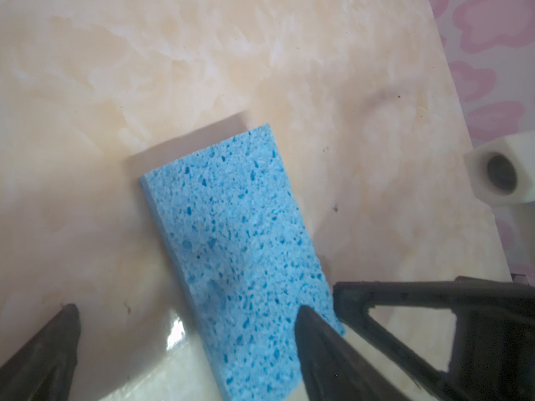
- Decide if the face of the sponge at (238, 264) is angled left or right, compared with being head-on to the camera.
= right
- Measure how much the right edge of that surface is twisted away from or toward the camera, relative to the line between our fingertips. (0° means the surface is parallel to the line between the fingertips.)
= 25° away from the camera
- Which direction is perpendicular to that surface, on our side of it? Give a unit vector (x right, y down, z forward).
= x=0.69, y=-0.05, z=-0.72
